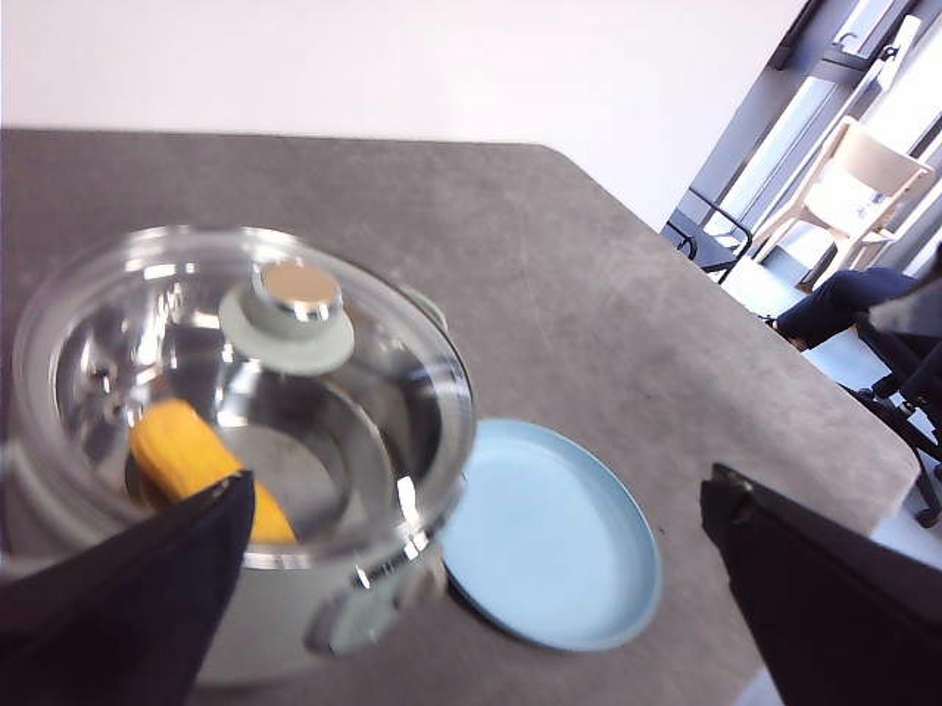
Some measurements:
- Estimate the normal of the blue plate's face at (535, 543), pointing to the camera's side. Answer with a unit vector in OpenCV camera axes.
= (0.34, -0.71, -0.61)
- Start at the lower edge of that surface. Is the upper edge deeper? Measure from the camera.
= Yes.
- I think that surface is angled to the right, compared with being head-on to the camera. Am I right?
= Yes.
